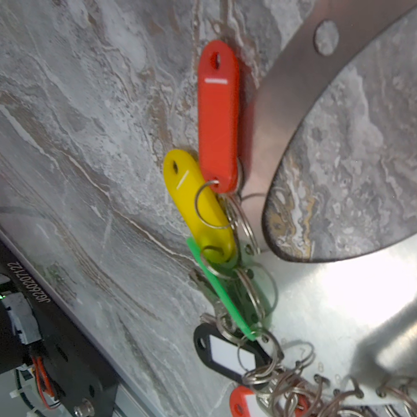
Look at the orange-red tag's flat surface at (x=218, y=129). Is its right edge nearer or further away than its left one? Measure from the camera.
nearer

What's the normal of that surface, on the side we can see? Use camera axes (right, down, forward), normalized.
(-0.77, 0.12, -0.62)

